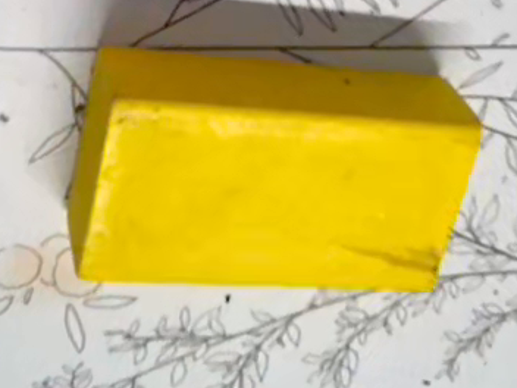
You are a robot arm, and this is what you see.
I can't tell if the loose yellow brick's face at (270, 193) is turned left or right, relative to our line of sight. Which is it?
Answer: Right.
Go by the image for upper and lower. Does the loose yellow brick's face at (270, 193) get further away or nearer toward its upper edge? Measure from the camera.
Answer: Nearer.
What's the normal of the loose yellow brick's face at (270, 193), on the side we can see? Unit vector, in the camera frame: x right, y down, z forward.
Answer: [0.28, 0.59, -0.76]
